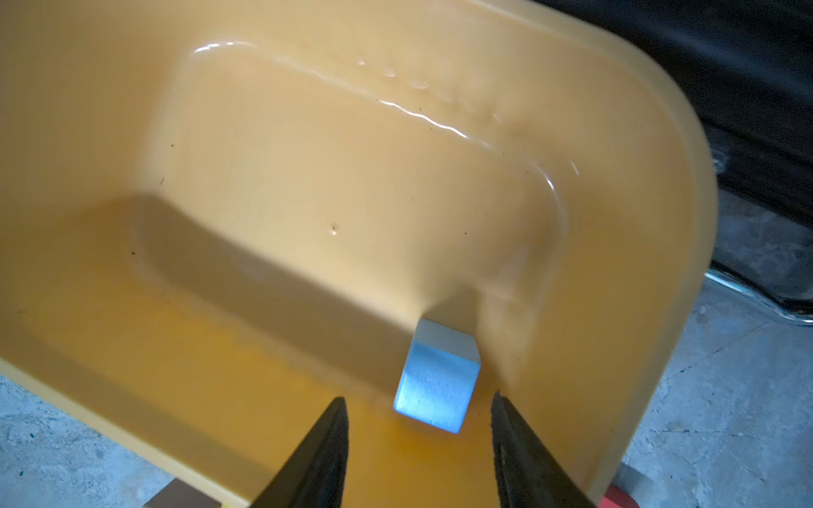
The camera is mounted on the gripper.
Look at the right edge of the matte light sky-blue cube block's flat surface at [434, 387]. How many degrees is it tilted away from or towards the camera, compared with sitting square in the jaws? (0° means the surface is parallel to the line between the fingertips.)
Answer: 4 degrees towards the camera
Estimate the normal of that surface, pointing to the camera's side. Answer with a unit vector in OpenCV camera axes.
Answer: x=-0.10, y=0.04, z=-0.99
